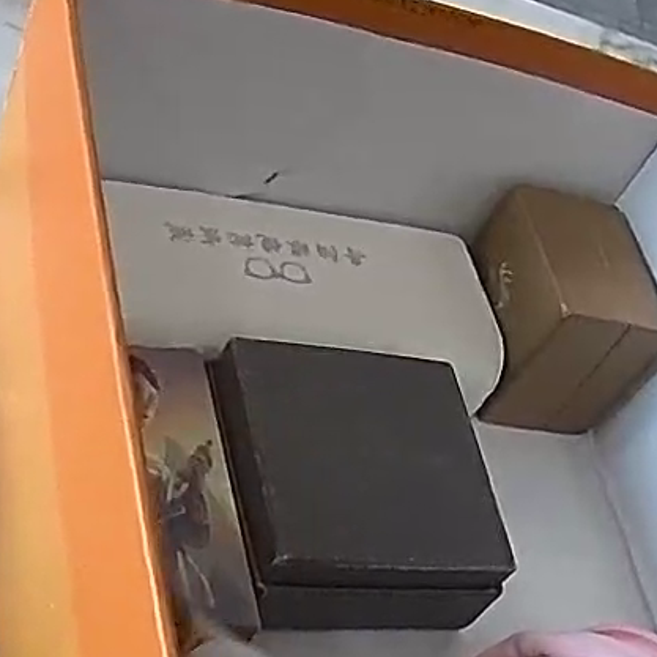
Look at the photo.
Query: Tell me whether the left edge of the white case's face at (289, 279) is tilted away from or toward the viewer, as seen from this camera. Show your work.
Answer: Normal (right, down, forward): (0.41, -0.57, -0.71)
Result: toward the viewer
